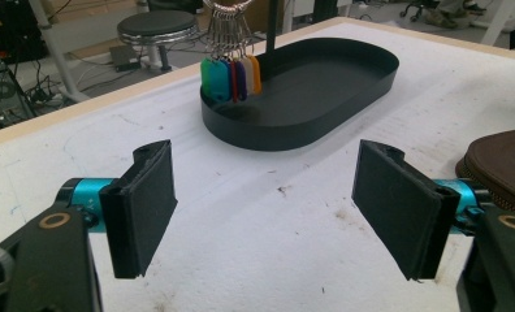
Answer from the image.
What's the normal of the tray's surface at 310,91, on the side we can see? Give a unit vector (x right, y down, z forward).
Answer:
[0.03, -0.76, -0.65]
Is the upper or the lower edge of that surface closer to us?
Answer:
lower
